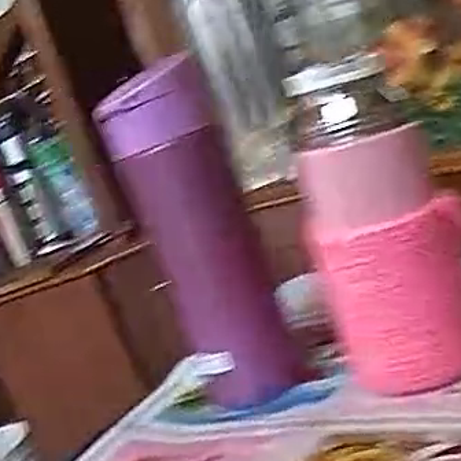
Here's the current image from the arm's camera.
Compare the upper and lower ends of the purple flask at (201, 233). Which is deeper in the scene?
the lower end

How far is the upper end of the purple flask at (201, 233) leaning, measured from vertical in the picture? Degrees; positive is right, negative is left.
-19

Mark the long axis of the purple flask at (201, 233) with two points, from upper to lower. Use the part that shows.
(145, 66) and (260, 403)

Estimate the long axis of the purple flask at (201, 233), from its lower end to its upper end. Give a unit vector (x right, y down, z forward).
(-0.31, -0.94, -0.15)

